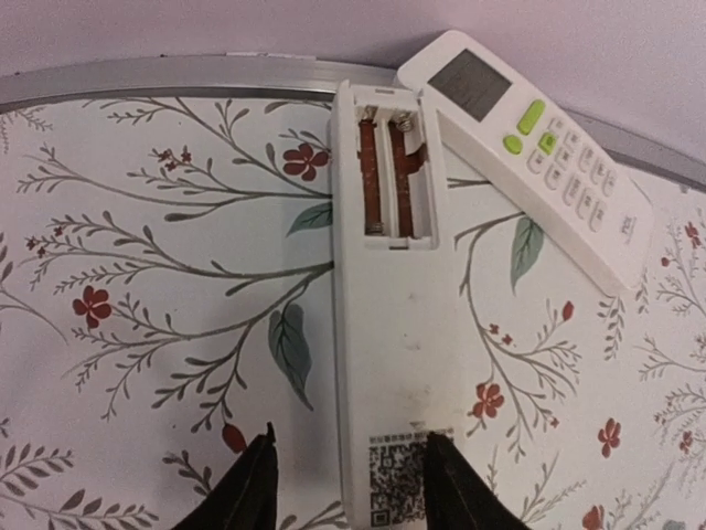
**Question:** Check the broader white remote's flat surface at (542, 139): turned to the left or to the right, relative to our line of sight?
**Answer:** to the right

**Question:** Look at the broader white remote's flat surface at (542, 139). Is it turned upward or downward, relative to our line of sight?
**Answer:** upward

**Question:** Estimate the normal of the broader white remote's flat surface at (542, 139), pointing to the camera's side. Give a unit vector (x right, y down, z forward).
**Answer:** [0.15, -0.21, -0.97]

